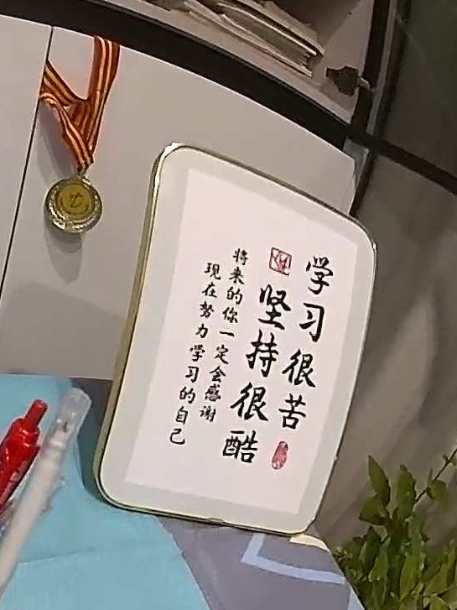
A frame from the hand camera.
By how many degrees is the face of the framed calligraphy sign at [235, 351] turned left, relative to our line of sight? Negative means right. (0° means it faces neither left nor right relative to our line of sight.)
-29
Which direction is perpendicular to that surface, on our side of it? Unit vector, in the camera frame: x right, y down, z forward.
(0.47, 0.00, -0.88)
